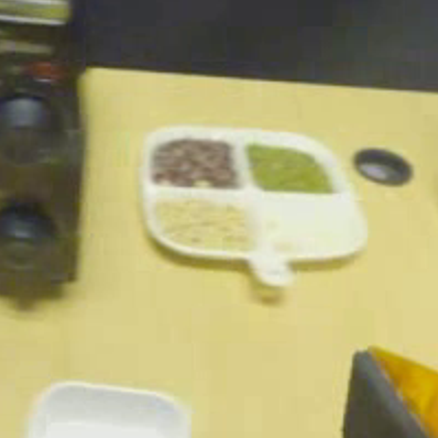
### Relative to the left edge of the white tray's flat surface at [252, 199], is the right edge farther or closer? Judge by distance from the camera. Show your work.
Normal (right, down, forward): x=0.14, y=-0.73, z=-0.67
Result: Farther.

